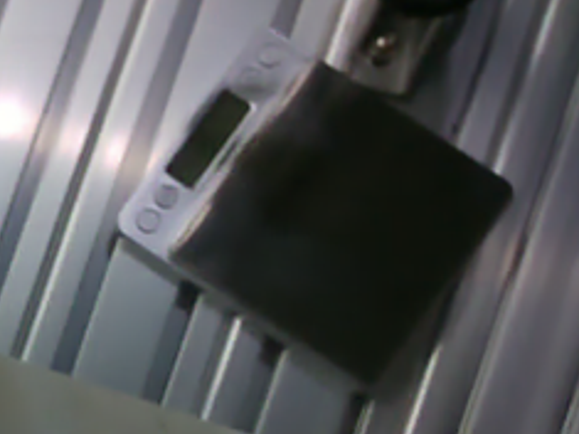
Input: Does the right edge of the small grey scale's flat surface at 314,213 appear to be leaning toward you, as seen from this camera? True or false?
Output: False
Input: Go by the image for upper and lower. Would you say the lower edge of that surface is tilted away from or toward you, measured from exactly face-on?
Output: Toward me
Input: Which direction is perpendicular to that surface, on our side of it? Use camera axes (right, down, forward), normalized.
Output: x=0.24, y=-0.20, z=-0.95
